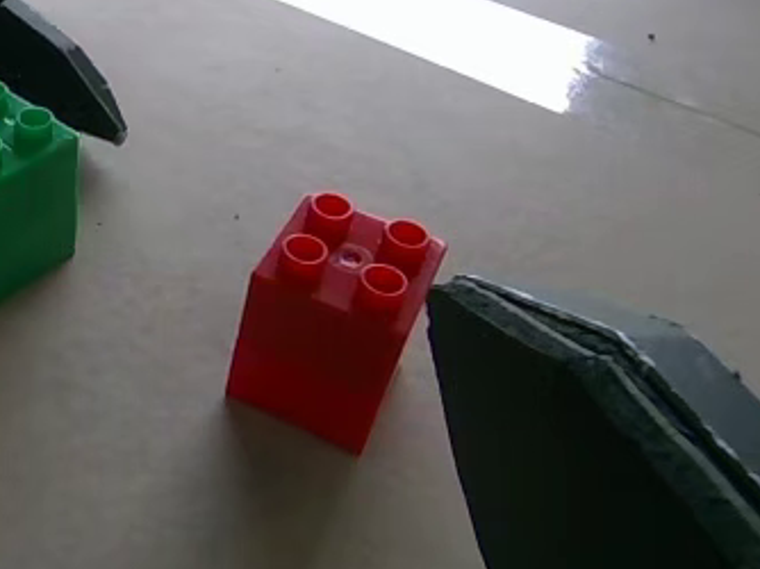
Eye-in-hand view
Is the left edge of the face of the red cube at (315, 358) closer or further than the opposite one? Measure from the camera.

further

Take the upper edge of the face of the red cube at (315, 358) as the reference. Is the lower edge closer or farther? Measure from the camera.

farther

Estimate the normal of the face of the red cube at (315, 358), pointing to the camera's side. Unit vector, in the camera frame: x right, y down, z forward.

x=-0.26, y=0.60, z=-0.76

